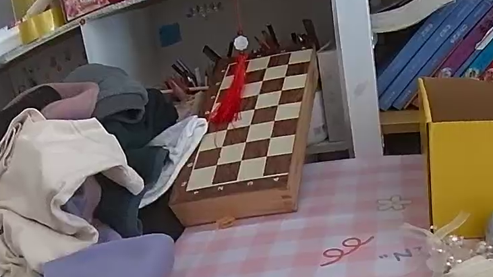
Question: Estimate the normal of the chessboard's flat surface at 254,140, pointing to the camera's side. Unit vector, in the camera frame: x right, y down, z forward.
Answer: (-0.32, -0.71, -0.63)

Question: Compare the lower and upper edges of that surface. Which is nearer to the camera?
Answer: The lower edge

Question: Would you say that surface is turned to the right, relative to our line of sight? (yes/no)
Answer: No

